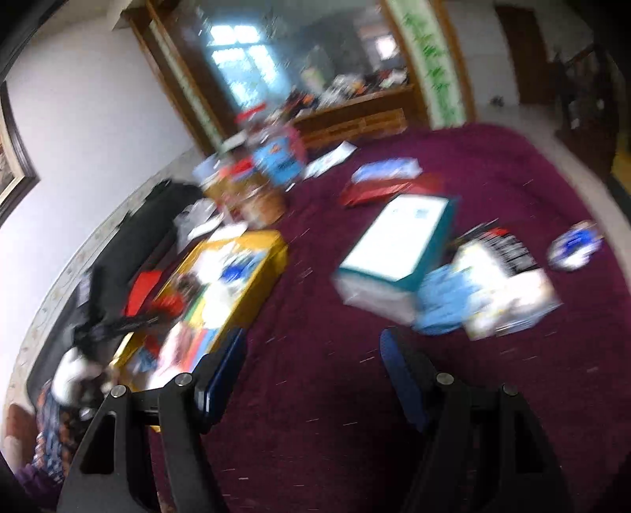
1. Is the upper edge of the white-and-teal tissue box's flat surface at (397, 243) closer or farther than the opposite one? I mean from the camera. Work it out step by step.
Normal (right, down, forward): [-0.39, -0.70, -0.60]
Result: farther
